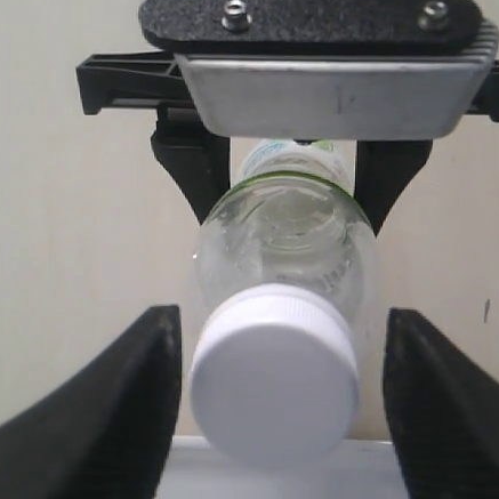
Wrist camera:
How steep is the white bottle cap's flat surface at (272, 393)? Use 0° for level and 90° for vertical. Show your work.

Normal (right, down, forward): (-0.26, 0.19, -0.95)
Up: (-0.25, -0.04, -0.97)
Result: 13 degrees.

